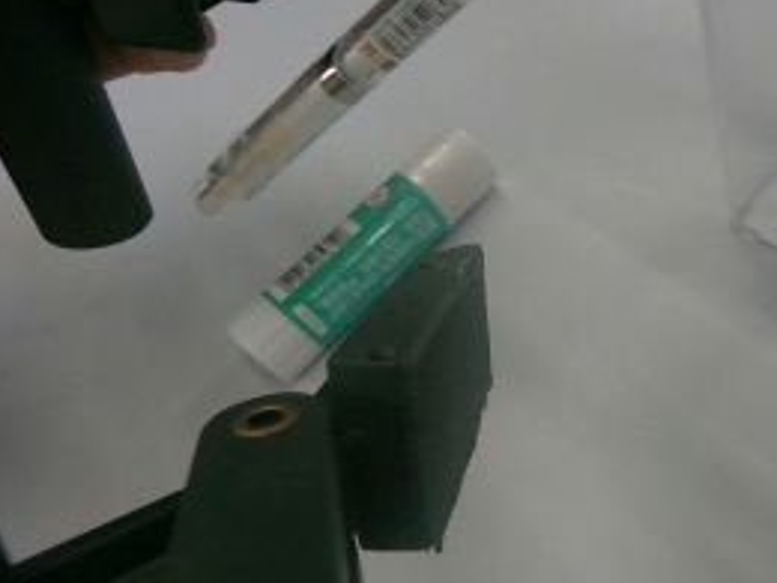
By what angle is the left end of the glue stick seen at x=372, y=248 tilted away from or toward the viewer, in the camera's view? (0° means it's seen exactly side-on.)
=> toward by 7 deg
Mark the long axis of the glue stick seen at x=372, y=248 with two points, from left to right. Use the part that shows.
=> x=253, y=356 and x=481, y=150
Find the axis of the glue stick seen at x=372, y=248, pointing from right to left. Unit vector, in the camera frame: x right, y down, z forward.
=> x=-0.71, y=0.70, z=-0.09
